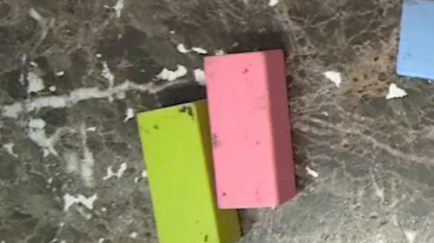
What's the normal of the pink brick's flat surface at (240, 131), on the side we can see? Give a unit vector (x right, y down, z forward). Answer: x=-0.59, y=0.16, z=-0.79
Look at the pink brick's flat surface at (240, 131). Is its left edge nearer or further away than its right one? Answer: further away
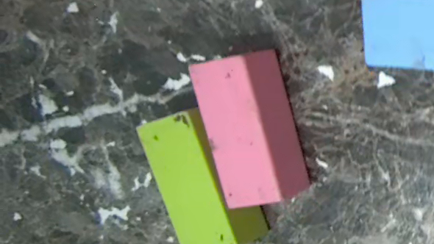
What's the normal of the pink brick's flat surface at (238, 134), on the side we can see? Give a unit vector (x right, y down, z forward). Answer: x=-0.76, y=0.24, z=-0.61
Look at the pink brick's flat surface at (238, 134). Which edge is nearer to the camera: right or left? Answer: the right edge
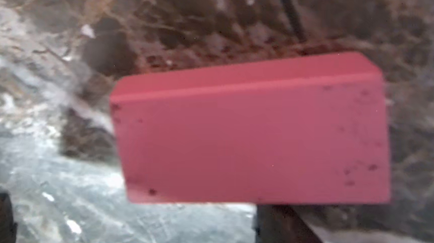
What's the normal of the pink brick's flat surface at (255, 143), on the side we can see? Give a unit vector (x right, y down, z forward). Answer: x=0.02, y=0.49, z=-0.87
